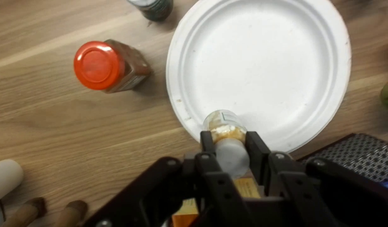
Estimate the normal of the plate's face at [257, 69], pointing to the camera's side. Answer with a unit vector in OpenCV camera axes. x=-0.08, y=0.18, z=-0.98
